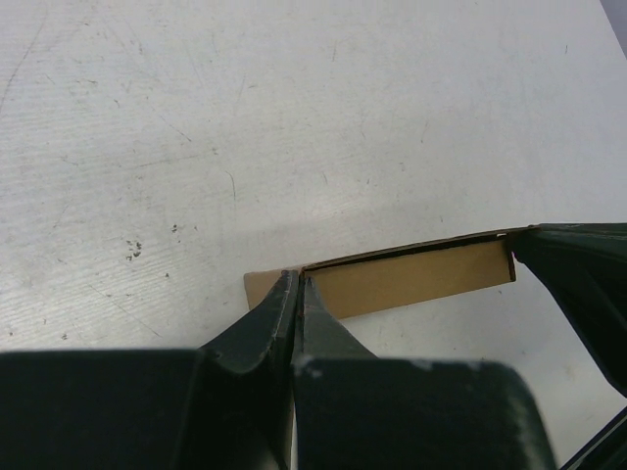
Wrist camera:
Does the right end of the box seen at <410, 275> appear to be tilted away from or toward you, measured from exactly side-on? Away.
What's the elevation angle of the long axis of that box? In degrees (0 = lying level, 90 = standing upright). 5 degrees.
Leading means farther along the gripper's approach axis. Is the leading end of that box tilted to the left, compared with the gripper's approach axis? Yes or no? No.
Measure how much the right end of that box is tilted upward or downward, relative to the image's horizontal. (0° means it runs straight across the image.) Up by 11 degrees.
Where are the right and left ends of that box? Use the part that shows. <539, 248> and <295, 298>
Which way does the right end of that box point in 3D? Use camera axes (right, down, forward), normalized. (0.93, -0.13, 0.34)
